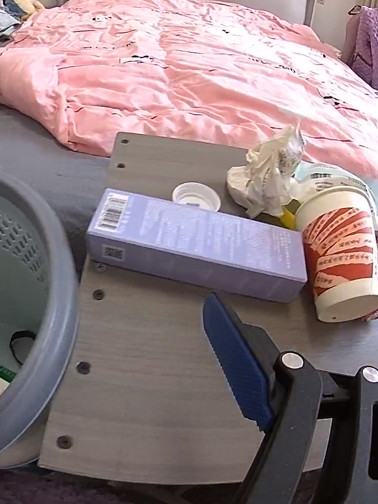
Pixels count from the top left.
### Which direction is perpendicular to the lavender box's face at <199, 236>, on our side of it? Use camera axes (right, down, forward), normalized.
x=0.21, y=-0.58, z=-0.79

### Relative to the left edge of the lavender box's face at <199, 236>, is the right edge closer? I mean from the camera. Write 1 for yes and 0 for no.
0

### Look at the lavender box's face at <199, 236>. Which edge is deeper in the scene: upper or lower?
the upper edge

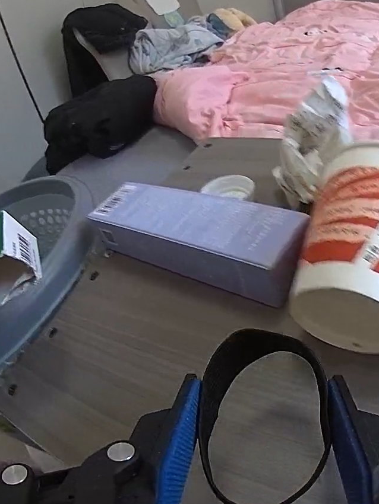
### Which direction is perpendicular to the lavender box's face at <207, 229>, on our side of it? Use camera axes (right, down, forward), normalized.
x=-0.31, y=-0.71, z=-0.64

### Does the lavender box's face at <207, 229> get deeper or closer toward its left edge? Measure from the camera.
deeper

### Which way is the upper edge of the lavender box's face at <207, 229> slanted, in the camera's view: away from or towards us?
away from us

